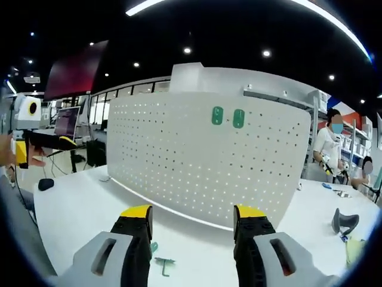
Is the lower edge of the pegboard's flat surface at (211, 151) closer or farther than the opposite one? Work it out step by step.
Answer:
Normal (right, down, forward): (-0.38, 0.08, -0.92)
Result: farther
